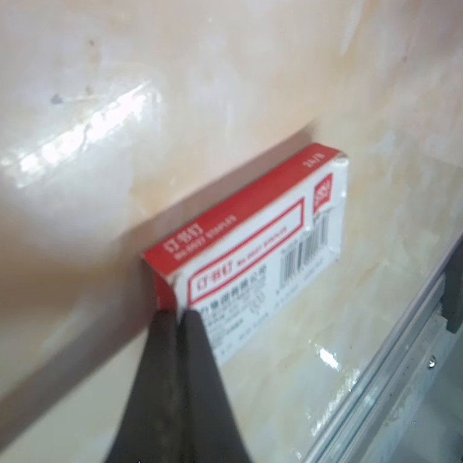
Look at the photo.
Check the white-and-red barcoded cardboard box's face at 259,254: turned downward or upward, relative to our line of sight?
downward
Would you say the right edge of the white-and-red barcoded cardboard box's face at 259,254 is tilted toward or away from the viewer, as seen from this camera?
away from the viewer
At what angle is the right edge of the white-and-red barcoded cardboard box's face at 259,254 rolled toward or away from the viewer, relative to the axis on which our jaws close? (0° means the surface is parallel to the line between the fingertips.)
away from the viewer by 36°
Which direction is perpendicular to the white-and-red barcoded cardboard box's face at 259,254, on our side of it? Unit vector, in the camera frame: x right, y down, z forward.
(0.70, 0.40, -0.59)
